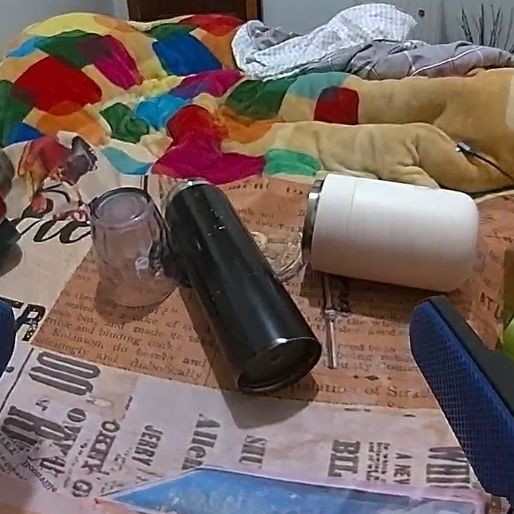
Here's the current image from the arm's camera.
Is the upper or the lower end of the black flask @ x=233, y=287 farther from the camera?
Upper
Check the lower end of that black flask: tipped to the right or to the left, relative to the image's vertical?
Right
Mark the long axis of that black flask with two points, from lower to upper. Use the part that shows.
x=287, y=388 and x=180, y=185
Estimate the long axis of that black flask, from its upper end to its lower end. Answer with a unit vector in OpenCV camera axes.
[0.40, 0.64, -0.66]
